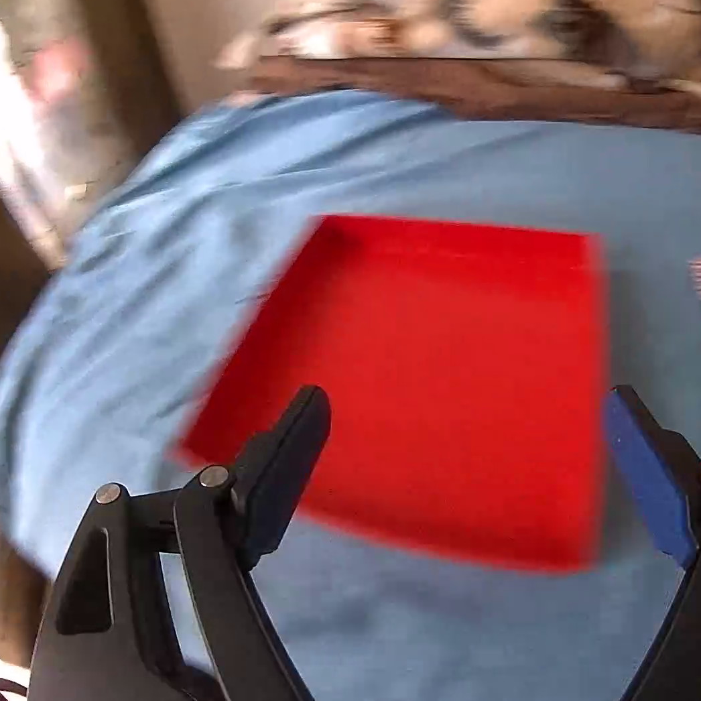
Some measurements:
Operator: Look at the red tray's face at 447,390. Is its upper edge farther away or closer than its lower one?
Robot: farther away
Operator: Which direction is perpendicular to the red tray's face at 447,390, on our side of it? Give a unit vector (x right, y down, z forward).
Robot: x=-0.27, y=-0.56, z=-0.78
